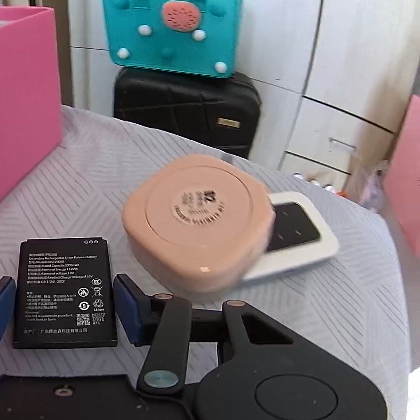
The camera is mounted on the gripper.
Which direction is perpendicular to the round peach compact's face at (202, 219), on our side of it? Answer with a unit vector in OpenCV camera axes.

(0.03, -0.63, -0.78)

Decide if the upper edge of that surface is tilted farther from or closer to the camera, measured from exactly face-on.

farther

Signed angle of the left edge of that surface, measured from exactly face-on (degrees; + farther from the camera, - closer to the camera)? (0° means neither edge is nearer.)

-1

